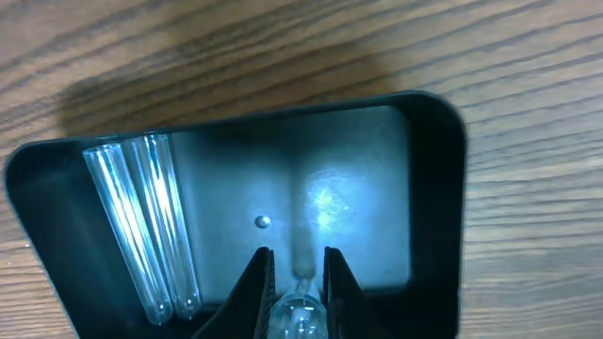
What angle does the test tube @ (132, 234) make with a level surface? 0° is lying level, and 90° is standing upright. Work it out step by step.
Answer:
Ends: upper (99, 146); lower (164, 323)
Axis, lower to upper (right, down, forward): x=-0.14, y=-0.94, z=-0.31
Up: x=-0.02, y=0.30, z=-0.95
Result: 1°
